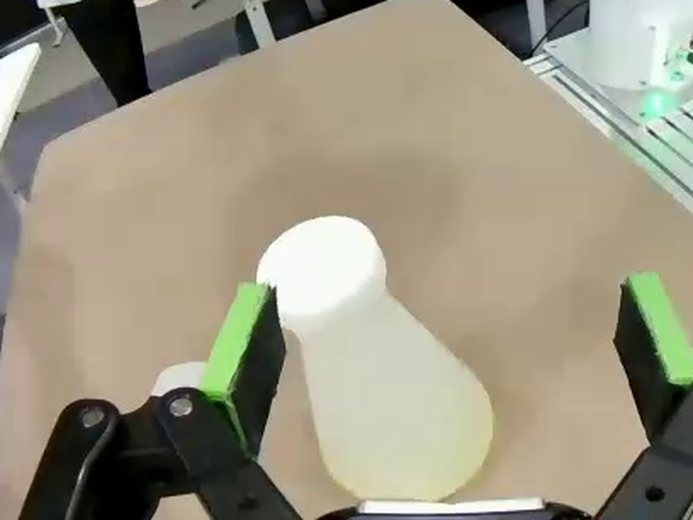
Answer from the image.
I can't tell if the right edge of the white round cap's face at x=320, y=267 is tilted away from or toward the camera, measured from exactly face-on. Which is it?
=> Toward the camera
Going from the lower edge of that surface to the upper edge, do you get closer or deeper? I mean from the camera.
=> Deeper
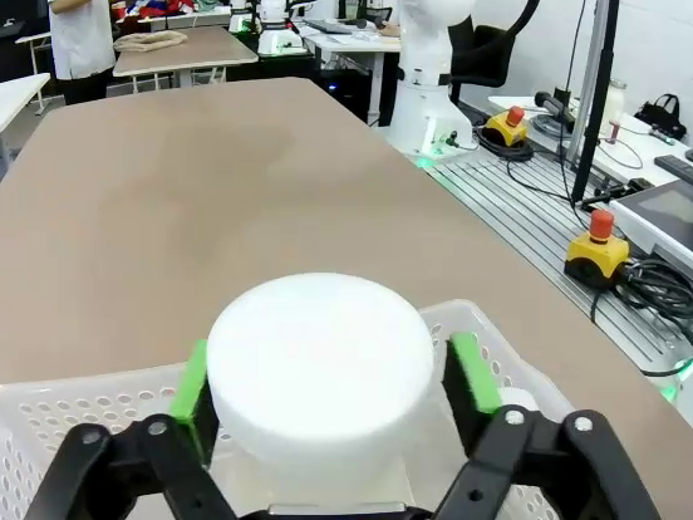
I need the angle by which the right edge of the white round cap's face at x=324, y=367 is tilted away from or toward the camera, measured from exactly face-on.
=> 3 deg toward the camera
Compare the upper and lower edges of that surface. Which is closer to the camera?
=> The lower edge
